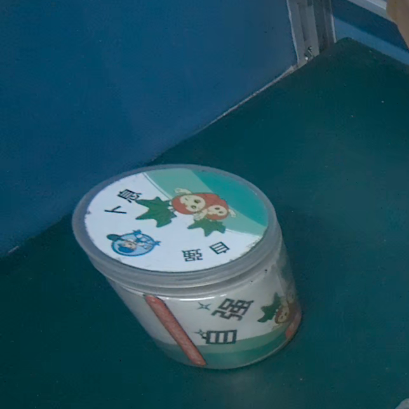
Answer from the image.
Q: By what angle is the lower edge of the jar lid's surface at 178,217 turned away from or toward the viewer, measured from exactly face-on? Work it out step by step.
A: Normal (right, down, forward): (-0.21, -0.69, -0.70)
Result: toward by 43 degrees
